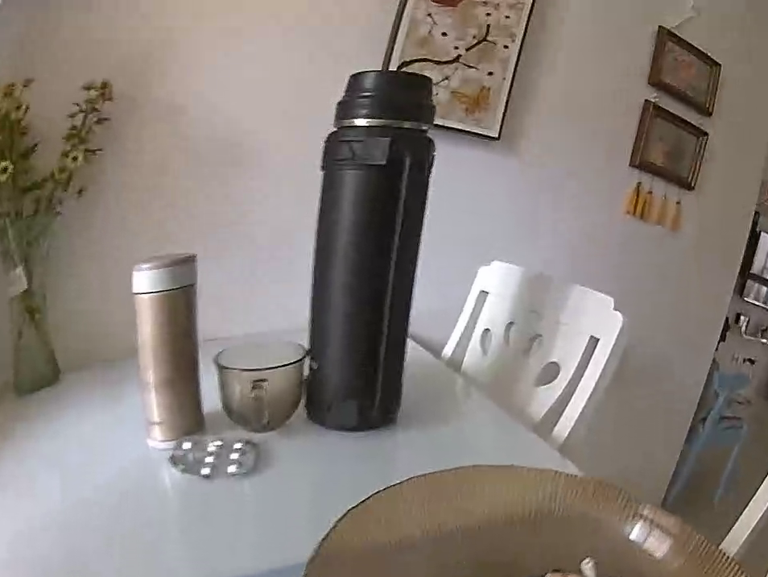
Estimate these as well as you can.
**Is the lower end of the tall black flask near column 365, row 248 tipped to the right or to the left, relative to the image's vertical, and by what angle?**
8° left.

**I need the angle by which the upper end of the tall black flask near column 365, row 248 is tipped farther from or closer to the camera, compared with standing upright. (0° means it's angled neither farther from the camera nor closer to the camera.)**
2° farther.

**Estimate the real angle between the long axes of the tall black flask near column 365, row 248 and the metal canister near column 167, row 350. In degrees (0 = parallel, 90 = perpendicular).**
2°.

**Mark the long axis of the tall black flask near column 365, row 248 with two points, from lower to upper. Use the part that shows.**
column 347, row 430 and column 399, row 72

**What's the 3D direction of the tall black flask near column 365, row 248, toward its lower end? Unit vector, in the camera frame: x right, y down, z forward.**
x=-0.11, y=0.99, z=0.13

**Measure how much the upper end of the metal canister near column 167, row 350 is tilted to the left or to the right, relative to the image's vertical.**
4° left.

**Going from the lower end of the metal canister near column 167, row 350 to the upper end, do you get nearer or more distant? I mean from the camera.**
Nearer.

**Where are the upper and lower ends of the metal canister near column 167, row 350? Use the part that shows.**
column 164, row 255 and column 178, row 445

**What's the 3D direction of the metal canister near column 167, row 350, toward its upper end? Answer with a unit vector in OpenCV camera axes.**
x=0.08, y=-0.98, z=-0.16

